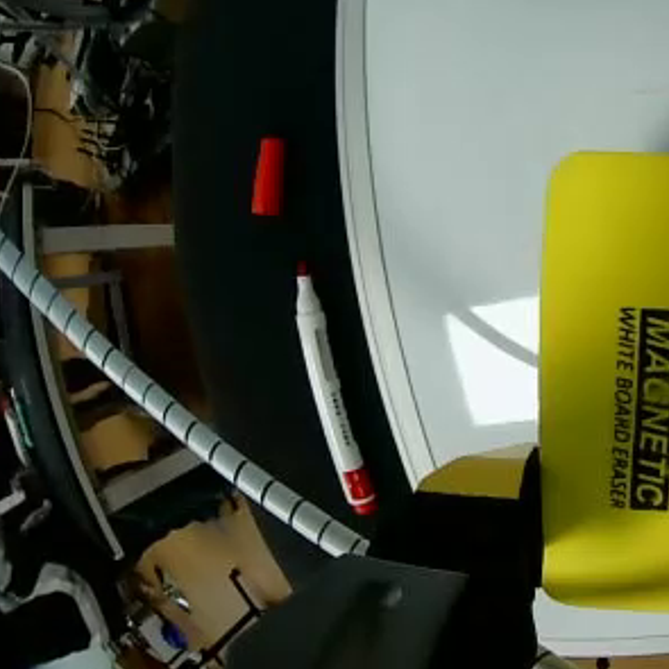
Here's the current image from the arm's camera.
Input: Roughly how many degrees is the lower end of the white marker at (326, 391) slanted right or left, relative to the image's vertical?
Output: 15° right
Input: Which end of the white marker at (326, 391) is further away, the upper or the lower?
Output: The lower end
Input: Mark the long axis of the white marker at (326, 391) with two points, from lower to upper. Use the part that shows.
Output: (367, 513) and (302, 264)
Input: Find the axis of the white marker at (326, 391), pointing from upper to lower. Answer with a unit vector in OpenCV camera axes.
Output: (0.19, 0.98, 0.12)
